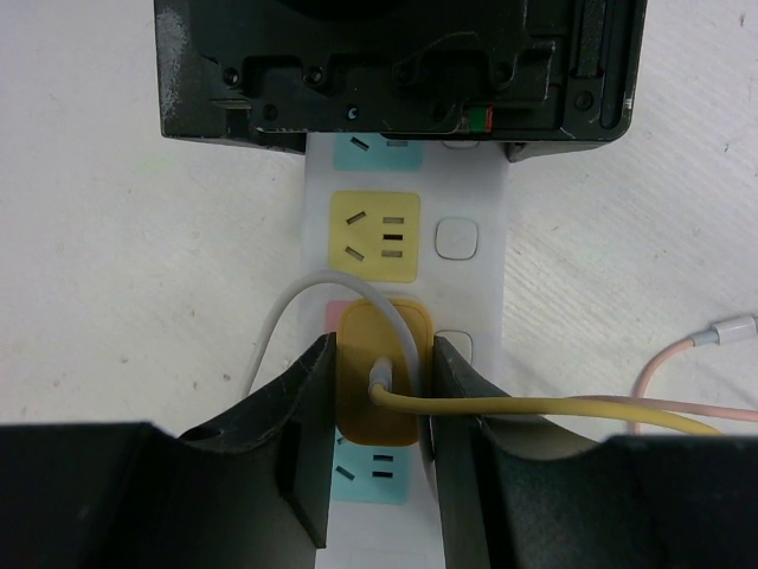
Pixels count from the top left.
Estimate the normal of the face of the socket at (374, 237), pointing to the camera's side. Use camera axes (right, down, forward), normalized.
x=-0.09, y=-0.01, z=-1.00
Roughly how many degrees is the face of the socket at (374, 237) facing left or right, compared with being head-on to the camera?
Left by 6 degrees.
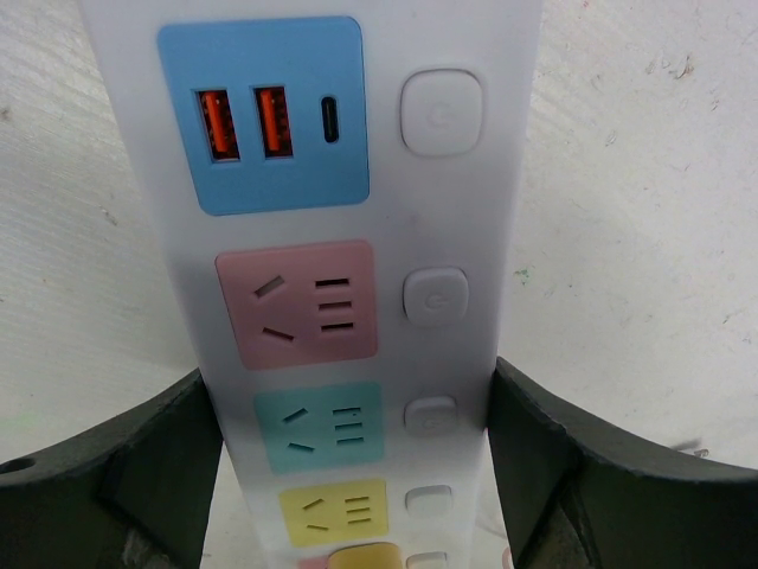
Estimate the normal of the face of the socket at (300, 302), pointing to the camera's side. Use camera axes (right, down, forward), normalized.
x=0.10, y=0.52, z=-0.85
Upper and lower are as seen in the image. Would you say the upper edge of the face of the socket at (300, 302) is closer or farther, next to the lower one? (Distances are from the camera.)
Closer.
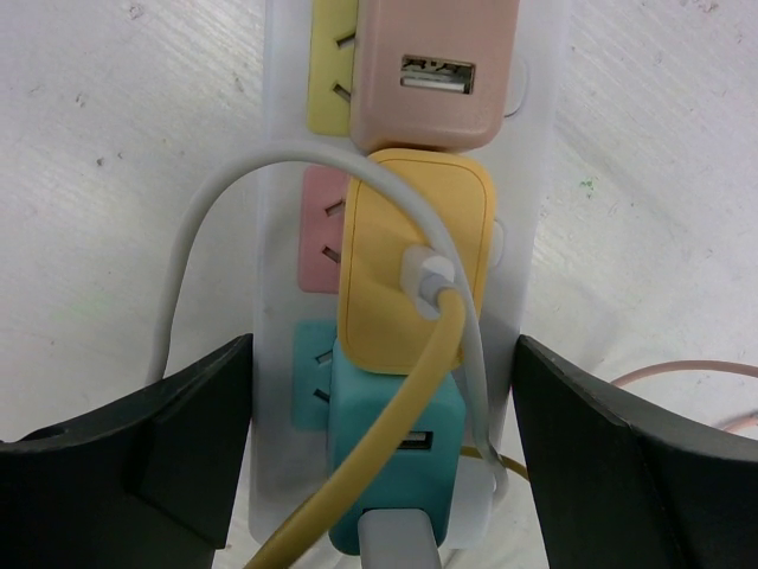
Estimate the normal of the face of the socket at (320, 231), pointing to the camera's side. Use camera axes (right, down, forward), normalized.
x=0.05, y=0.21, z=-0.98
